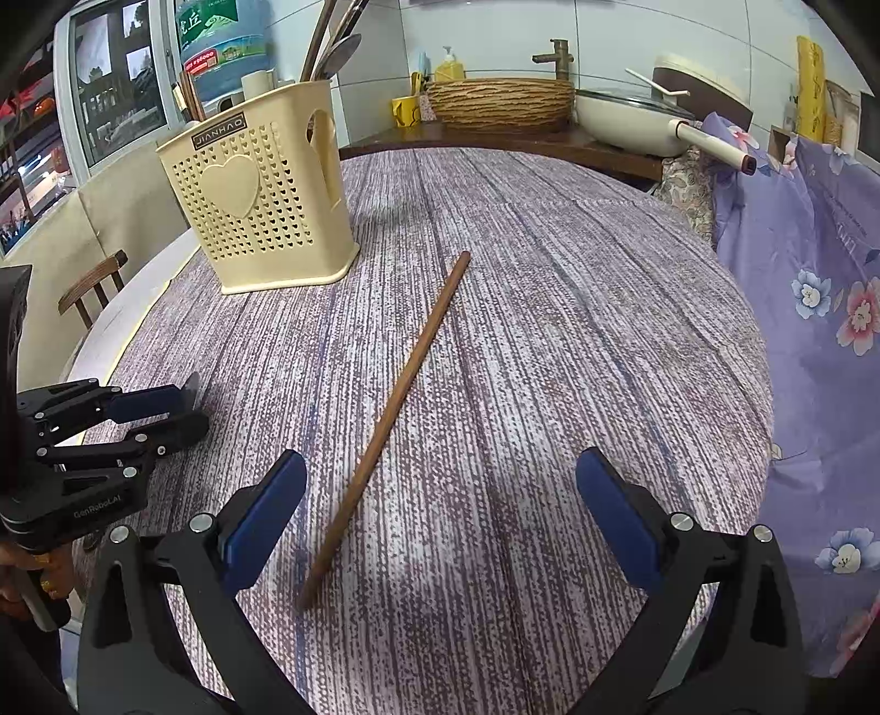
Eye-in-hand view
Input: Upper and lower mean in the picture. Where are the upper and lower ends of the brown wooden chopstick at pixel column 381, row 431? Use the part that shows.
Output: column 467, row 251 and column 302, row 610
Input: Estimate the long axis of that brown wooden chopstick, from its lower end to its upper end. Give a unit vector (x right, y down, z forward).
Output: (0.30, -0.72, 0.62)
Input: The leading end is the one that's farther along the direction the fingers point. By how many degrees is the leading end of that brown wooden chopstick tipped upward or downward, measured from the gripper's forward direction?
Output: Up by 34 degrees
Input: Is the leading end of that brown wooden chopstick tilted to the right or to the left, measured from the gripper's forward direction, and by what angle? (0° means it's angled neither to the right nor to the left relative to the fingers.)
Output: Right by 21 degrees
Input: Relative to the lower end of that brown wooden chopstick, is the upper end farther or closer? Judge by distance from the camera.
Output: Farther
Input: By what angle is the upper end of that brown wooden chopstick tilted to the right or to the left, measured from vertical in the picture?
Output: Right by 25 degrees
